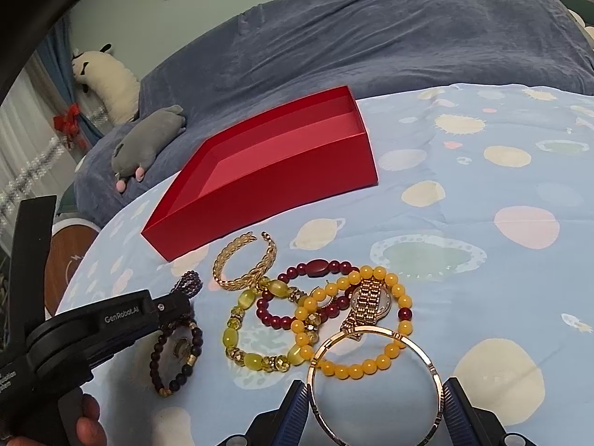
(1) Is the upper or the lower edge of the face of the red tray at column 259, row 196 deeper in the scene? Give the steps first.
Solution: Normal (right, down, forward): (-0.03, 0.62, -0.78)
Result: lower
